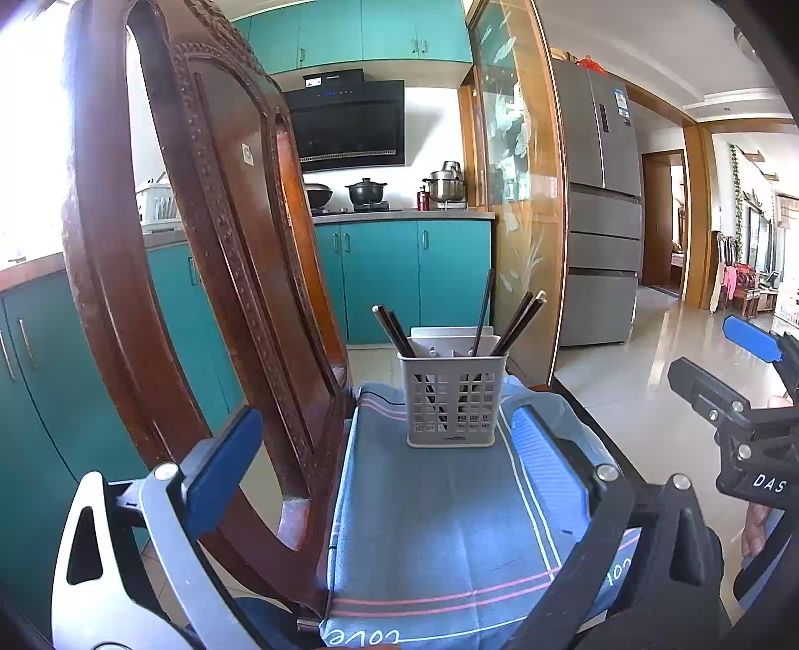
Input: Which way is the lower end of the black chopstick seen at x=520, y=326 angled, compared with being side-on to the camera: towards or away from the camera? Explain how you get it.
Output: Ends: lower x=494, y=358; upper x=545, y=292
Axis, upper to lower (right, down, forward): x=-0.30, y=0.67, z=0.68
Result: Away from the camera
